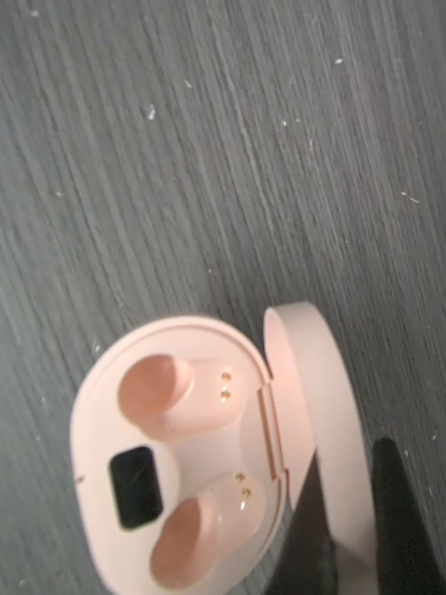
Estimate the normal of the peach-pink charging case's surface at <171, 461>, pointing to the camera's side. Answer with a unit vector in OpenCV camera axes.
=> (0.17, 0.07, -0.98)
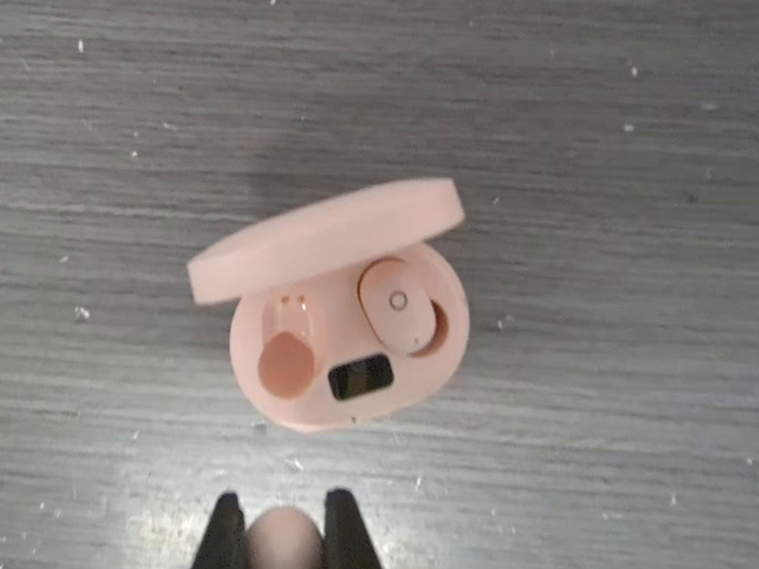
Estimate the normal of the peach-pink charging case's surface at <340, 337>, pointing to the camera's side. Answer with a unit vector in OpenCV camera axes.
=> (0.04, 0.22, -0.98)
